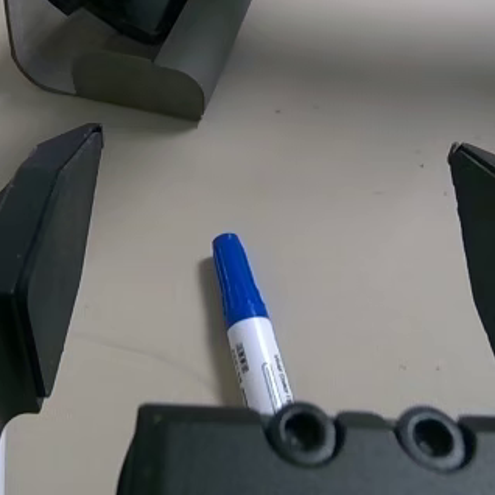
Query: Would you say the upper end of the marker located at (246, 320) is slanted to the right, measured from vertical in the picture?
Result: No
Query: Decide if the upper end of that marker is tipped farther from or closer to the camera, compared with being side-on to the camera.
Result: Farther
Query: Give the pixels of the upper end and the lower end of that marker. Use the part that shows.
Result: (223, 234) and (272, 414)
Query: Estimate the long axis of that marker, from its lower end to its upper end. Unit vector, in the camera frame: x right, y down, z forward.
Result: x=-0.24, y=-0.80, z=0.55
